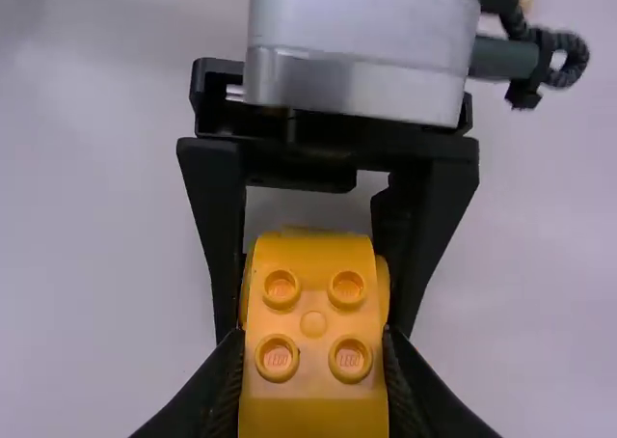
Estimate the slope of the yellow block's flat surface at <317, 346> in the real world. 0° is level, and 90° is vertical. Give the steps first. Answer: Normal (right, down, forward): x=0.03, y=-0.54, z=-0.84
Up: x=0.09, y=-0.58, z=-0.81
Result: 4°
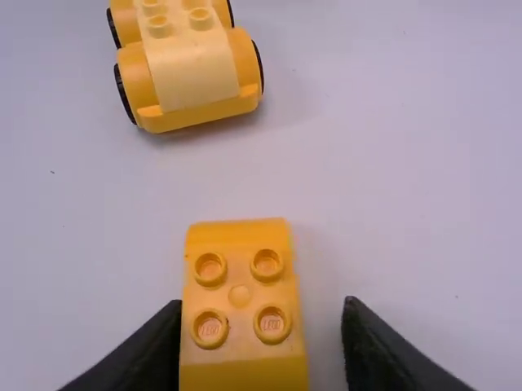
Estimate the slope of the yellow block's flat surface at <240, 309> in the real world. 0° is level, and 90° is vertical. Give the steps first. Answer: Normal (right, down, forward): x=0.00, y=-0.48, z=-0.88
Up: x=0.00, y=-0.55, z=-0.84
Result: 4°
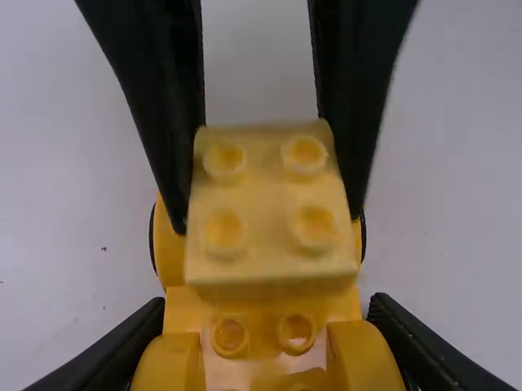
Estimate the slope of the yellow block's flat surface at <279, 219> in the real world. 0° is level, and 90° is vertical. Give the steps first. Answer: Normal (right, down, forward): x=-0.04, y=-0.36, z=-0.93
Up: x=-0.05, y=-0.52, z=-0.85
Result: 10°
